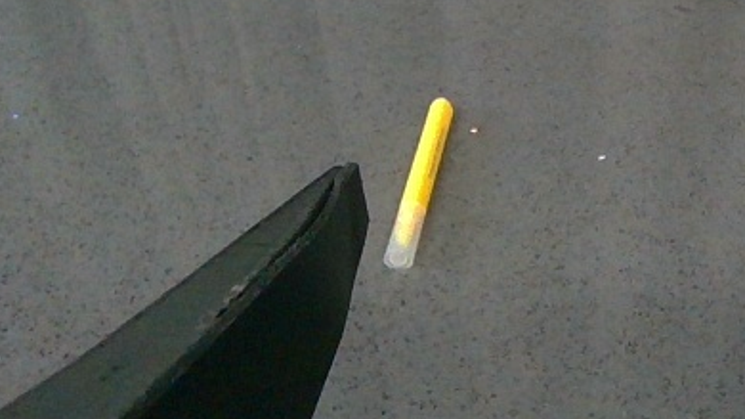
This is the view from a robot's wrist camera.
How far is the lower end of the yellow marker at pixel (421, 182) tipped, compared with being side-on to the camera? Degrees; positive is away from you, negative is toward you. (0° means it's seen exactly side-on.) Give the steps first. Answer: Ends: lower (396, 269); upper (444, 99)
Axis, upper to lower (right, down, forward): x=-0.23, y=0.74, z=-0.63
Result: -42
